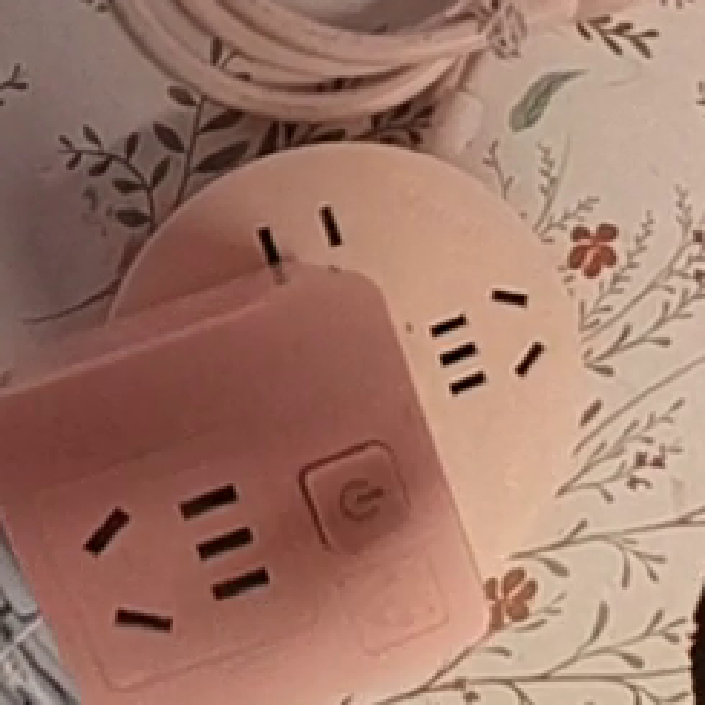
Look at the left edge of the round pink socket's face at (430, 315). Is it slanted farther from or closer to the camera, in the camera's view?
closer to the camera
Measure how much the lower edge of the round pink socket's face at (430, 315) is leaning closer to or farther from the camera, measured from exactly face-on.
3 degrees farther from the camera
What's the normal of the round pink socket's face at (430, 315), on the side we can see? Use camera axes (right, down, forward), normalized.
[0.22, 0.10, -0.97]
